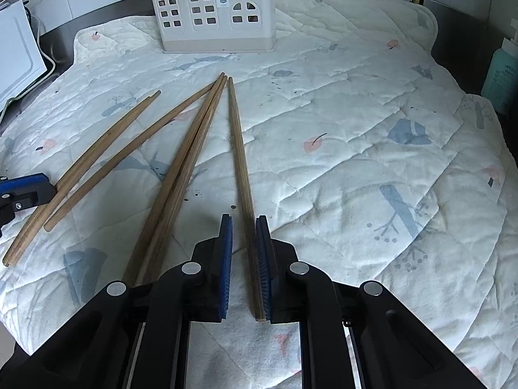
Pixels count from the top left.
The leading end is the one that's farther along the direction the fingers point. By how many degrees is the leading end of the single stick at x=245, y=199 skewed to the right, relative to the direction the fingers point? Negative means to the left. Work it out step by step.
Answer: Ends: upper x=229, y=77; lower x=261, y=321
Axis, lower to upper (right, down, forward): [-0.14, -0.79, 0.59]
Fingers: [-0.07, -0.38, 0.92]
Result: -6
